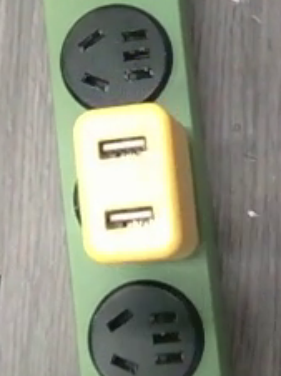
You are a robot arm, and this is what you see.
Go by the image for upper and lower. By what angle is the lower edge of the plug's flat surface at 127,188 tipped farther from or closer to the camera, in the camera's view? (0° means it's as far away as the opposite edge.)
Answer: 4 degrees closer
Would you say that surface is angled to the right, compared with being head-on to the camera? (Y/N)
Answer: N
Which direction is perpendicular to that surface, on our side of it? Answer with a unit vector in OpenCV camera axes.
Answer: (-0.19, -0.08, -0.98)
